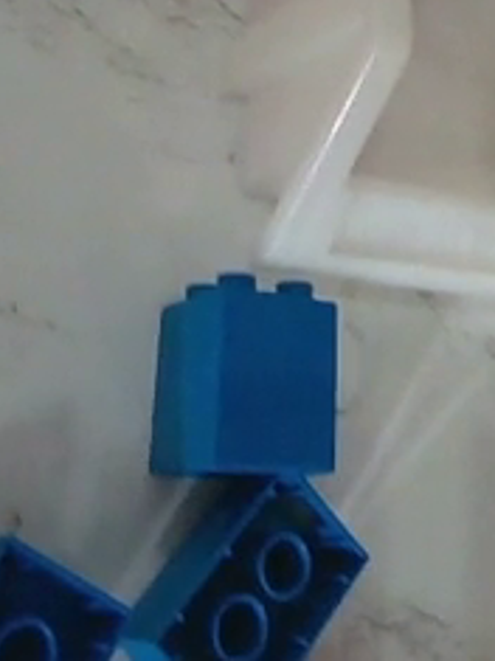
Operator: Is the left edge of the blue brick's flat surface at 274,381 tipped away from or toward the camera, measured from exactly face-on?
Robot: Toward
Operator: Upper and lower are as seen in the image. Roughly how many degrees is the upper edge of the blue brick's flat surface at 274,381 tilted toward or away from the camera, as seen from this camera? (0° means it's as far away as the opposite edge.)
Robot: Away by 6 deg
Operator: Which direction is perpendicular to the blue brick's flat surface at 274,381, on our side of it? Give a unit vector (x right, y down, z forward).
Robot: [0.49, -0.13, -0.86]
